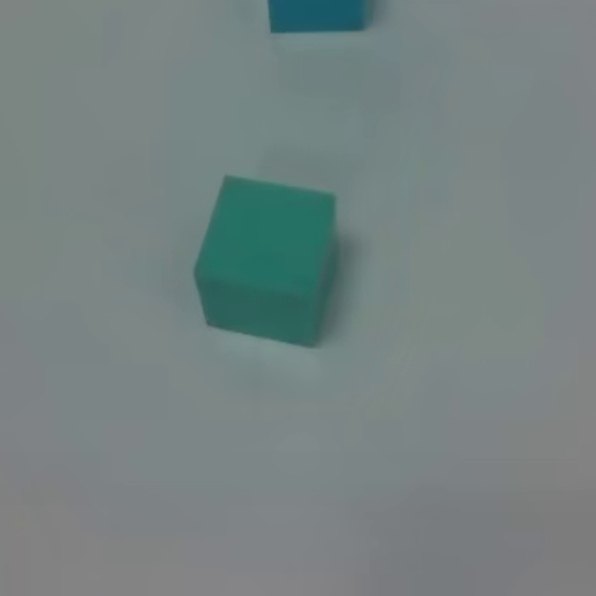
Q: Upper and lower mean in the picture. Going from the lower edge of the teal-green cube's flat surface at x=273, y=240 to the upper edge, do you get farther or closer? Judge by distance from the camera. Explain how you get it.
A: Normal (right, down, forward): (-0.03, -0.41, -0.91)
Result: Farther.
